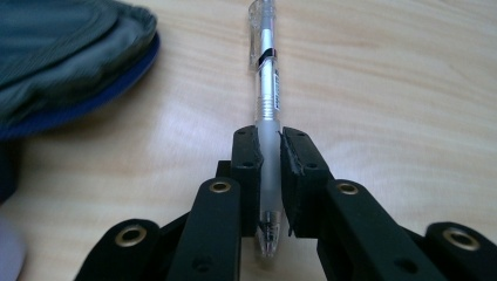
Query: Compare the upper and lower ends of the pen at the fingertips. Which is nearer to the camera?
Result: the lower end
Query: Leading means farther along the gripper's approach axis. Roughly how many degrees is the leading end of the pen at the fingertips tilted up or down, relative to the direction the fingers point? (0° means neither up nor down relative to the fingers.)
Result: up by 51°
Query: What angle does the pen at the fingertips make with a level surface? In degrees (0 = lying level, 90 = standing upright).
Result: 3°
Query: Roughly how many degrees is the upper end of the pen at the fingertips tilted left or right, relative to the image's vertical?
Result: left by 3°
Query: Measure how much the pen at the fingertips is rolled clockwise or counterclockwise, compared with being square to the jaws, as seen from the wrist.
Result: counterclockwise by 2°
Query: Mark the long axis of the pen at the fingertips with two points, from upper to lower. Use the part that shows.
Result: (261,0) and (274,256)
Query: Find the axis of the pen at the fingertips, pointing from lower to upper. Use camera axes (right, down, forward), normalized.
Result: x=-0.02, y=-0.93, z=0.36
